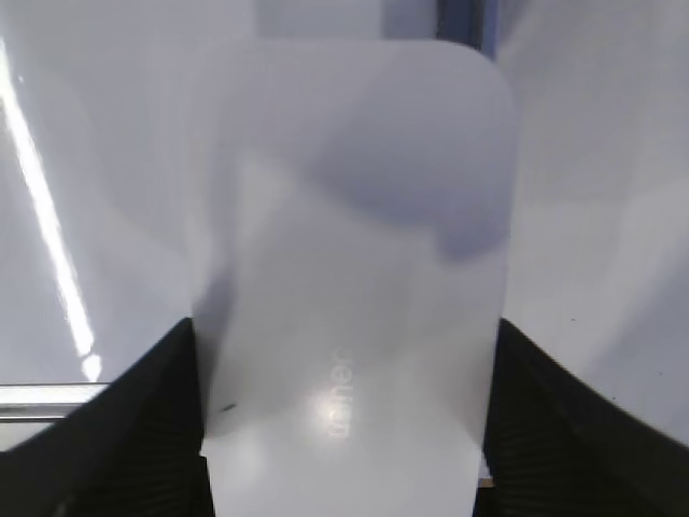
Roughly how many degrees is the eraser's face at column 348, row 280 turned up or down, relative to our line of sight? 22° down.
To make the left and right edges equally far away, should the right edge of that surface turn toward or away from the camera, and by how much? 0°.
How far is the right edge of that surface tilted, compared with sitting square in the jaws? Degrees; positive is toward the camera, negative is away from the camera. 2
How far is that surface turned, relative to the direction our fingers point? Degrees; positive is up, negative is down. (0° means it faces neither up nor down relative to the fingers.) 7
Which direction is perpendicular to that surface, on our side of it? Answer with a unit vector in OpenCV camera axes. x=-0.01, y=0.34, z=-0.94
